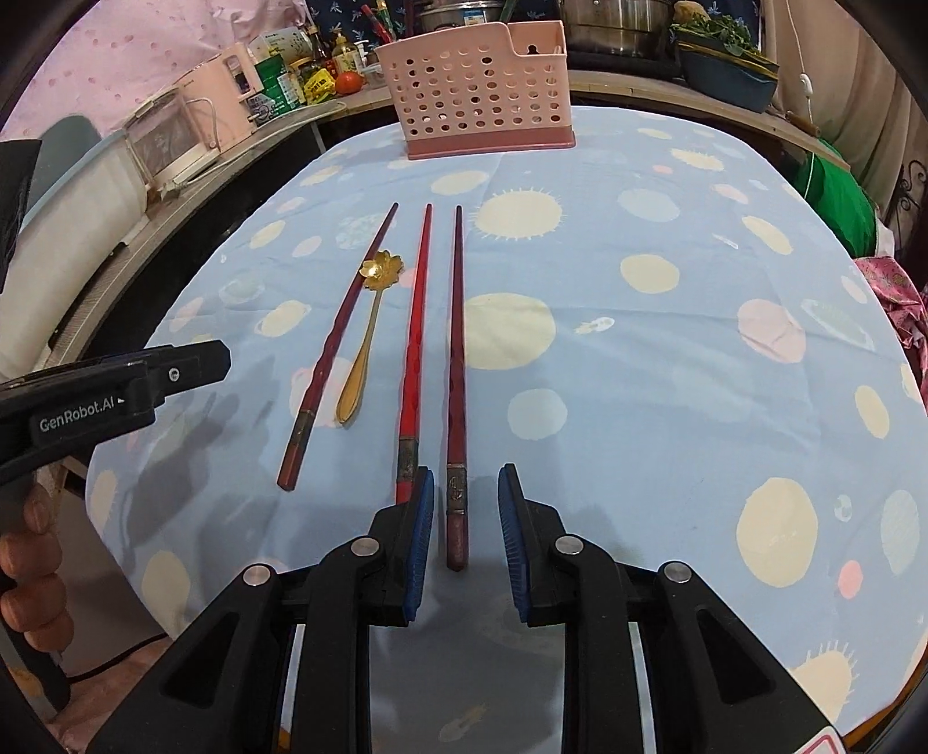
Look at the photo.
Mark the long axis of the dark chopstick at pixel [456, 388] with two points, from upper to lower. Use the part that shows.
[458, 206] and [456, 571]
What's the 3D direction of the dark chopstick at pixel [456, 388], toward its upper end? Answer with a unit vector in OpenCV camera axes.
x=-0.01, y=-0.81, z=0.59
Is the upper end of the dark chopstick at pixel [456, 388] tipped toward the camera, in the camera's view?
No.
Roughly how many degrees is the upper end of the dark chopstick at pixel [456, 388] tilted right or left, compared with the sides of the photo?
0°.
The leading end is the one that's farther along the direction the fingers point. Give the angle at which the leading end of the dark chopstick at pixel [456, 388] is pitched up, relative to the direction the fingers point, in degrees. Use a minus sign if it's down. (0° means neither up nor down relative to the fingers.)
41
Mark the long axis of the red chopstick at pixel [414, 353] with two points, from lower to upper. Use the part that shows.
[406, 504] and [429, 203]
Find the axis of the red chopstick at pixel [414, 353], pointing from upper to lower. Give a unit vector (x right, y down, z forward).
x=0.03, y=0.80, z=-0.59
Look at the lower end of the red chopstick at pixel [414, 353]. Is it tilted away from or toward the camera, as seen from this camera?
Toward the camera.
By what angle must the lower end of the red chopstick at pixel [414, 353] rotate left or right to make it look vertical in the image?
Turn it right by 4°.
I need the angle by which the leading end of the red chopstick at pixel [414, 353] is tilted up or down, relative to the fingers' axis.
Up by 41°.
